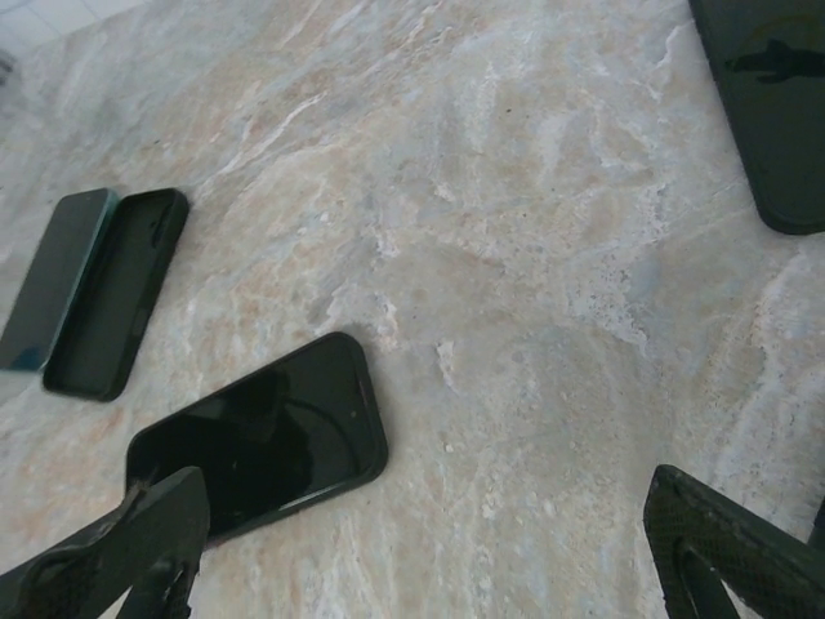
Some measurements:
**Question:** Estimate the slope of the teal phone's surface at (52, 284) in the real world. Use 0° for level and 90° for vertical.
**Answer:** 1 deg

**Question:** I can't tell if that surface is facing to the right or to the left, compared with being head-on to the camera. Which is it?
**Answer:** to the left

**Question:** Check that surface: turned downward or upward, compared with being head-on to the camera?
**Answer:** upward

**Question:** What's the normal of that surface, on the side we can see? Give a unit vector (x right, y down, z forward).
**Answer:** [-0.41, -0.36, -0.84]

